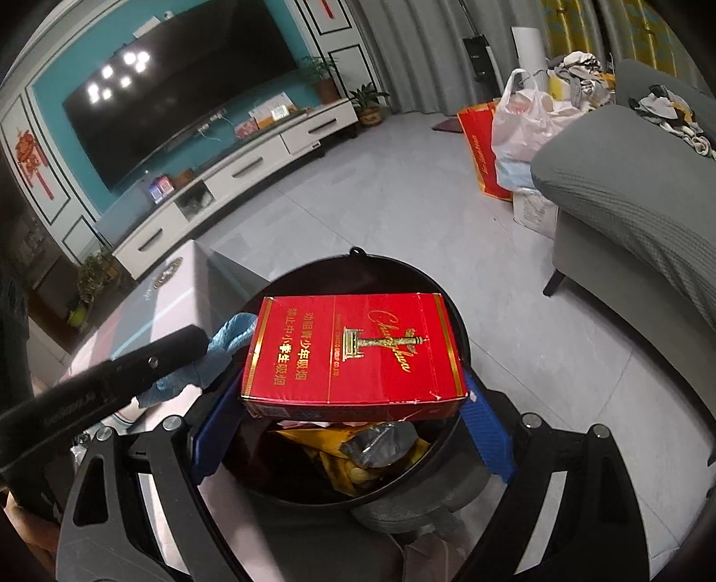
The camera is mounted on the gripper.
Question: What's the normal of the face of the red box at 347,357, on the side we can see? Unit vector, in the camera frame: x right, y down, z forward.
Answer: (-0.02, -0.70, -0.72)

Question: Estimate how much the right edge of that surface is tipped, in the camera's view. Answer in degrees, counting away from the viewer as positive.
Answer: -3

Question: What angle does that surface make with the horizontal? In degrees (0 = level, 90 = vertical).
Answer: 18 degrees

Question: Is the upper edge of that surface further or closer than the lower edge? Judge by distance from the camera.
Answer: further

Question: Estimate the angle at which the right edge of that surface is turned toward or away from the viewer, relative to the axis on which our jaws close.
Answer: toward the viewer by 2 degrees

